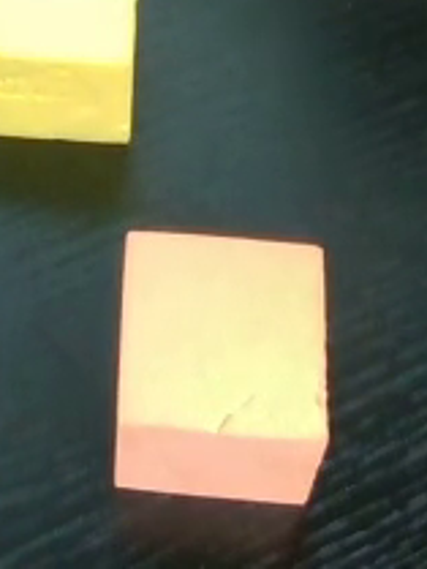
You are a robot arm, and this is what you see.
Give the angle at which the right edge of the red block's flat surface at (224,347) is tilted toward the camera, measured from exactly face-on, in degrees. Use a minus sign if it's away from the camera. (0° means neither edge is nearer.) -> -2
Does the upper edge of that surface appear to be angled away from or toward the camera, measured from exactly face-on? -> away
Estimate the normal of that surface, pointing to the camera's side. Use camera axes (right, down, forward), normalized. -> x=0.03, y=-0.44, z=-0.90
